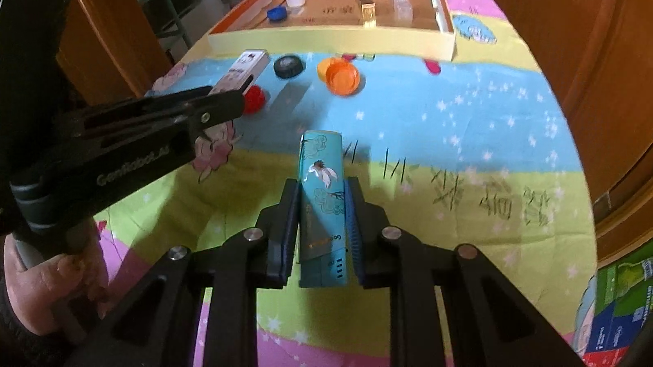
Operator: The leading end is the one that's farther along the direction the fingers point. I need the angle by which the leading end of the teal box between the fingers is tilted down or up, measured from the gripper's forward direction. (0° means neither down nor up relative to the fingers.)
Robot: up by 38 degrees
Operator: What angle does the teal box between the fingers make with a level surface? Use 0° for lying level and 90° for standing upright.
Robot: 4 degrees
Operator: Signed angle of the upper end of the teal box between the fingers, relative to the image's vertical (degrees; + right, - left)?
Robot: 0
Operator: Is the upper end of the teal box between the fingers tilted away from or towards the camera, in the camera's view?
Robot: away
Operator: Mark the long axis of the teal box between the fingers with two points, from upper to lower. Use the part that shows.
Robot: 322,130 and 322,287
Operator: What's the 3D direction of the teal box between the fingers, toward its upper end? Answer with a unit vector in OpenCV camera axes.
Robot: (-0.01, -0.92, 0.39)
